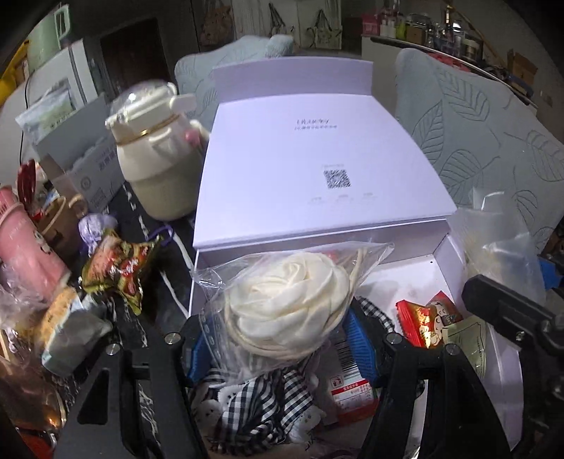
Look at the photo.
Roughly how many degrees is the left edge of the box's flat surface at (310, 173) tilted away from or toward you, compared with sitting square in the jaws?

4 degrees away.

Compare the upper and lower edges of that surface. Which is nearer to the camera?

Lower.

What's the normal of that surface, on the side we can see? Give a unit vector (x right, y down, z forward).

[-0.05, -0.51, -0.86]

